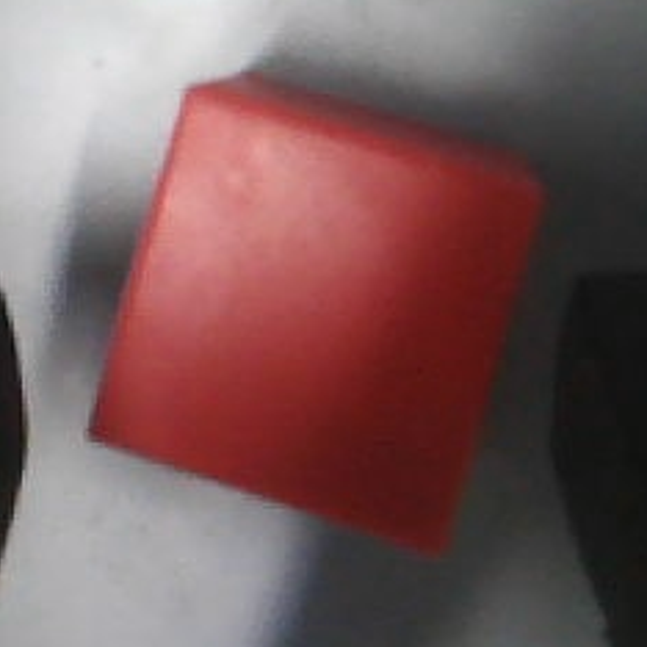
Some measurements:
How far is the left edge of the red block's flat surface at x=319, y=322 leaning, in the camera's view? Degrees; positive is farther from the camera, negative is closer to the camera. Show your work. Normal (right, down, forward): (-0.12, 0.17, -0.98)
Result: 7
